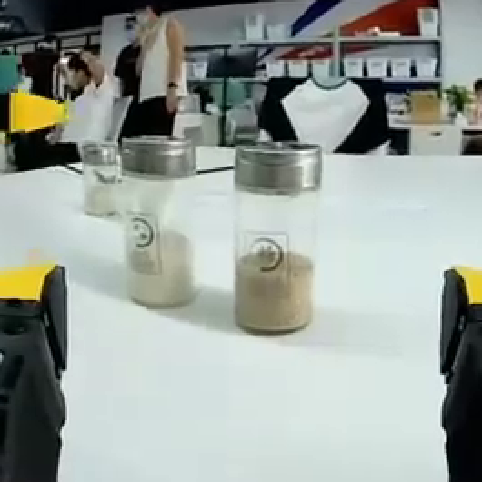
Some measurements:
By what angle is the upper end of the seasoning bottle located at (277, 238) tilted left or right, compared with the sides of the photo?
right by 2 deg
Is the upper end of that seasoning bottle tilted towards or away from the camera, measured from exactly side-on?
towards the camera
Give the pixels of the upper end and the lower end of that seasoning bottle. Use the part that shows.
(281, 142) and (272, 332)
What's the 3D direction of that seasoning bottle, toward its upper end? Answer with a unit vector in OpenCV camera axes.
(0.02, -0.93, -0.37)
